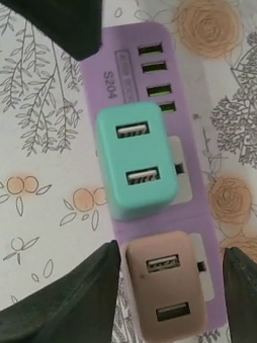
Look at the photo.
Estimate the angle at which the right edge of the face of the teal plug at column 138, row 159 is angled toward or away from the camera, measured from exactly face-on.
Away by 6°

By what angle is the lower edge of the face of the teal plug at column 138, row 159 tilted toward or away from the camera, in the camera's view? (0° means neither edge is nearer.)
Toward by 14°

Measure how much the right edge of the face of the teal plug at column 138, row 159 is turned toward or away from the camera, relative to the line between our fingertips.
Away by 11°

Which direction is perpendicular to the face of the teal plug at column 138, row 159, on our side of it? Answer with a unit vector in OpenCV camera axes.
[0.08, -0.22, -0.97]

